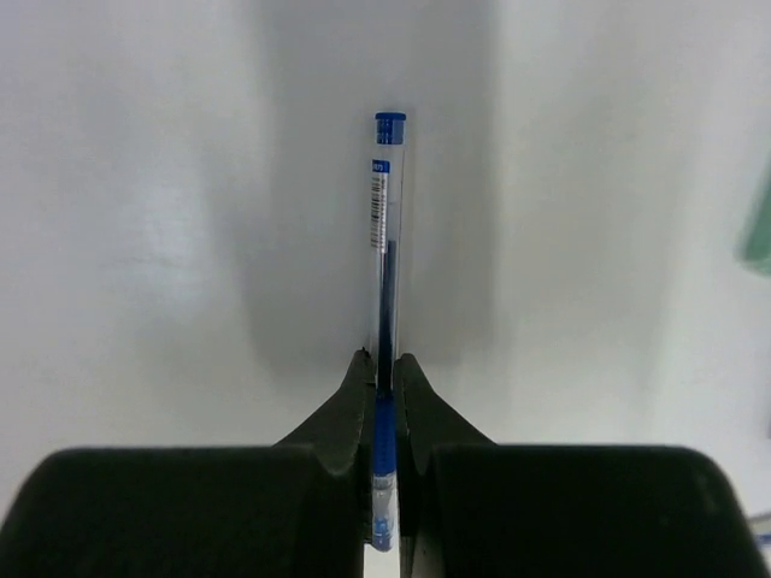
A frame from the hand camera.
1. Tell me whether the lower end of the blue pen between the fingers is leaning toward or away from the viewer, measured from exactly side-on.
away
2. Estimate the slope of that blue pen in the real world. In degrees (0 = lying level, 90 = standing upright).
7 degrees
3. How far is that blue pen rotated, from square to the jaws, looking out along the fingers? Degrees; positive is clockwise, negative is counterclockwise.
1
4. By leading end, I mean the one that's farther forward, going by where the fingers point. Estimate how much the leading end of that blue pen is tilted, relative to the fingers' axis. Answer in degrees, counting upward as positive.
55
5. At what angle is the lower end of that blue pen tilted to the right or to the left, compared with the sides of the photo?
0 degrees
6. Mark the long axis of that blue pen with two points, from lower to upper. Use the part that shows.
(x=385, y=550) and (x=385, y=112)
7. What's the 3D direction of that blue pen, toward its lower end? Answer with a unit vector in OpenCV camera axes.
x=0.00, y=0.97, z=0.23
